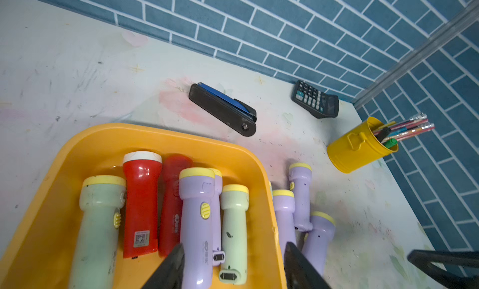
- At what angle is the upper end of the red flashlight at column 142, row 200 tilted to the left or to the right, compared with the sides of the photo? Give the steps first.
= Ends: upper column 144, row 151; lower column 139, row 256
Result: to the right by 2 degrees
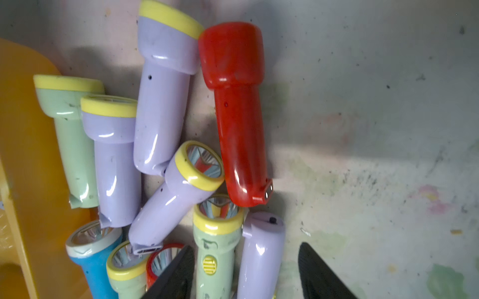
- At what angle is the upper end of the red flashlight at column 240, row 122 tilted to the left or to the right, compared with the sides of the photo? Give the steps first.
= Ends: upper column 227, row 22; lower column 250, row 206
Result: to the left by 7 degrees
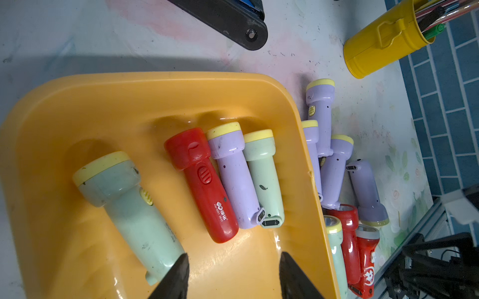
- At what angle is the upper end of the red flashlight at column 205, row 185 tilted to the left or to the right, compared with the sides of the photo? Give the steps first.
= Ends: upper column 180, row 133; lower column 230, row 238
Result: to the left by 26 degrees
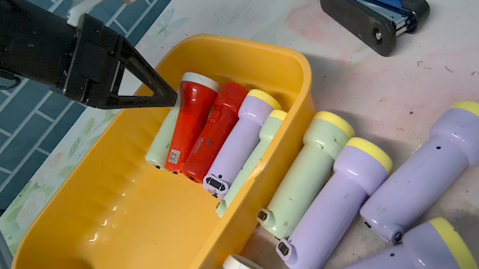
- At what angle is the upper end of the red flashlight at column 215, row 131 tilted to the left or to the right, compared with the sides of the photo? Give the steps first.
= Ends: upper column 238, row 84; lower column 191, row 179
Result: to the right by 26 degrees
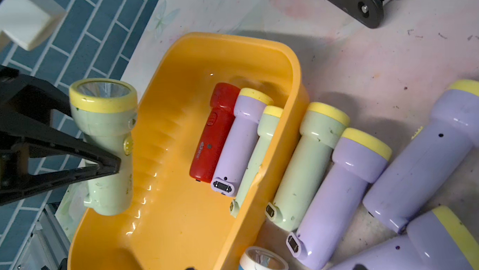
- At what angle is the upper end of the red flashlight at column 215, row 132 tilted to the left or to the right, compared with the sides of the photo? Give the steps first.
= Ends: upper column 230, row 84; lower column 199, row 181
Result: to the right by 18 degrees
